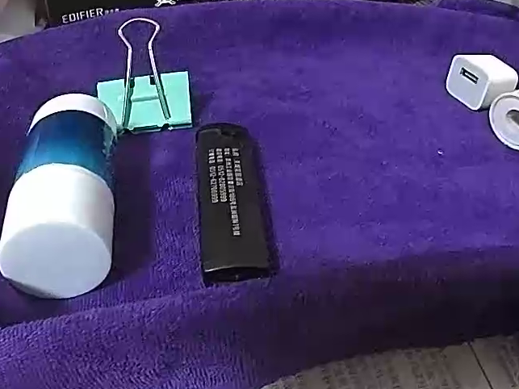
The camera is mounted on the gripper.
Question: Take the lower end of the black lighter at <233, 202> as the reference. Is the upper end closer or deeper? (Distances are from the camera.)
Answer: Deeper.

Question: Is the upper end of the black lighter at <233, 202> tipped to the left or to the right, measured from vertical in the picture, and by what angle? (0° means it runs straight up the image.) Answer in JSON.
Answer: {"direction": "left", "degrees": 6}

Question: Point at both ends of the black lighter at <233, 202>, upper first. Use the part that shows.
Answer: <224, 123> and <241, 282>

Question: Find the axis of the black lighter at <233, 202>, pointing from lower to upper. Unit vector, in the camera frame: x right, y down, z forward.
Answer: (-0.10, -0.66, 0.74)

